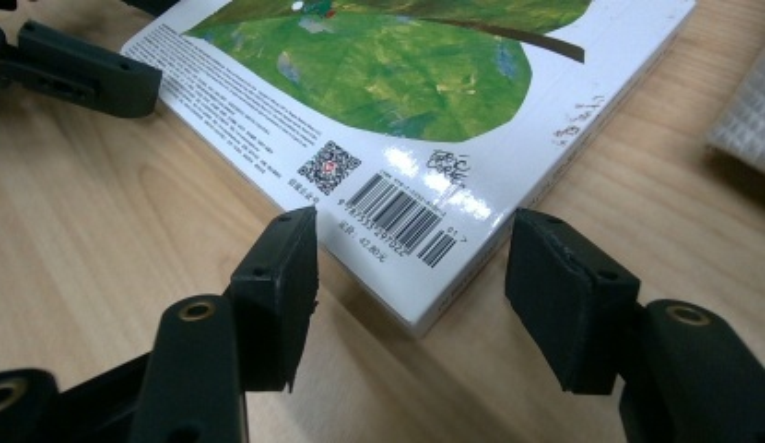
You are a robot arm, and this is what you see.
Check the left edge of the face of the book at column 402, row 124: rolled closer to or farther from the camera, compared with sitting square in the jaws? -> Farther from the camera
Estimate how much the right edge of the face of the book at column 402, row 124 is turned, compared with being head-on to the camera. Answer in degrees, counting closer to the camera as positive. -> 10
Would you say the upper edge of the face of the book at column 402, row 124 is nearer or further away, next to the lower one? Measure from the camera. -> Further away
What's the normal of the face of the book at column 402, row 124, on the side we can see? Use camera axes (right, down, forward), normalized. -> [-0.18, -0.43, -0.88]
